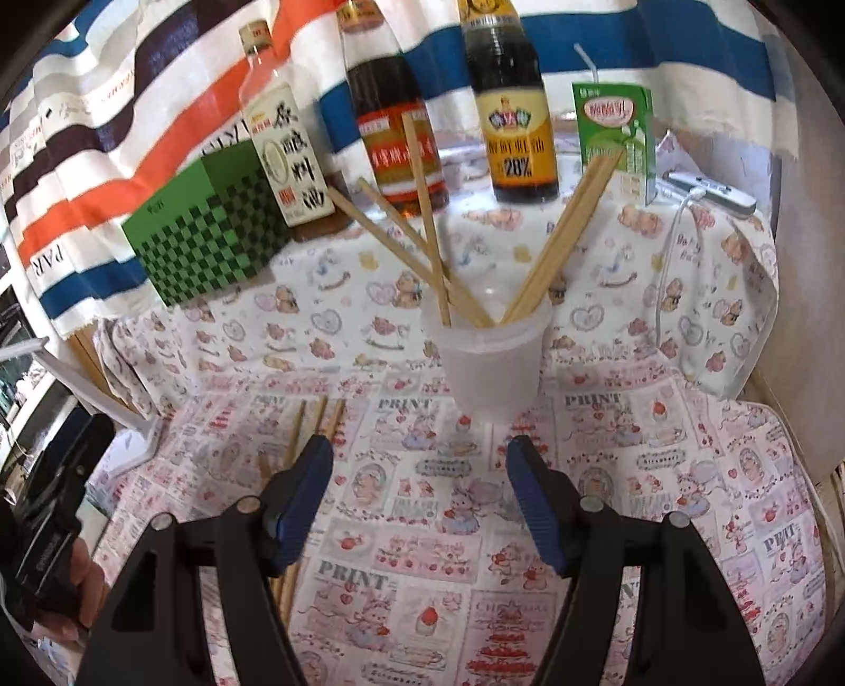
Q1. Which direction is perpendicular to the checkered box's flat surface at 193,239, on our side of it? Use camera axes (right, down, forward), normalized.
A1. (-0.11, 0.68, -0.73)

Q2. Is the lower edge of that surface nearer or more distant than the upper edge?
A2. More distant

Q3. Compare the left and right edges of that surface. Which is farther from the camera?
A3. Left

